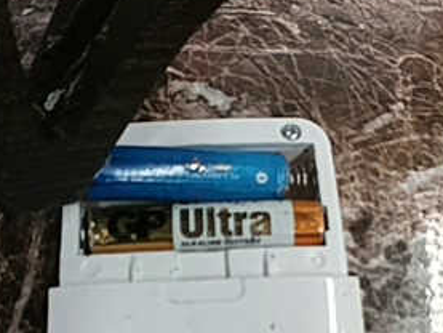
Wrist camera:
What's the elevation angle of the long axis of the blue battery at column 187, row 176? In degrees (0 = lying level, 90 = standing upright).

3 degrees

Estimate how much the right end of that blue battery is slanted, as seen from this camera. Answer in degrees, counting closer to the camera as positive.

-1

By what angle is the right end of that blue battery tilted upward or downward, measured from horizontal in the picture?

Up by 2 degrees

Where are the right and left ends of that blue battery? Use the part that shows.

column 290, row 174 and column 84, row 181

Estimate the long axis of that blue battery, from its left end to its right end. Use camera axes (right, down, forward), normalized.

(1.00, -0.02, 0.08)

